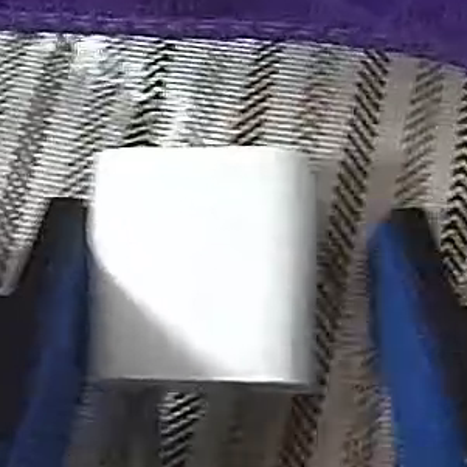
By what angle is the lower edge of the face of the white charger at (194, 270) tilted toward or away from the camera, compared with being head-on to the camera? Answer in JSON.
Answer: {"direction": "toward", "degrees": 9}
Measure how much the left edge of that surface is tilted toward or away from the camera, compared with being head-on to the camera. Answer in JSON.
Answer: {"direction": "away", "degrees": 7}
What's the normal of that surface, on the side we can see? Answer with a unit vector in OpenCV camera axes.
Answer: [-0.08, -0.20, -0.98]
